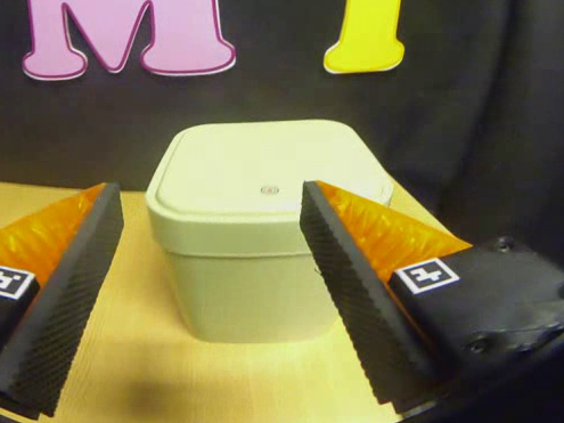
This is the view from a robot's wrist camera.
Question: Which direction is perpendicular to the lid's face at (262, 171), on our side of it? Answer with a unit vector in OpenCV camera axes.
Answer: [0.02, -0.77, -0.63]

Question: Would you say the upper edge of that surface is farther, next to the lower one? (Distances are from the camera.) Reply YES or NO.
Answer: YES

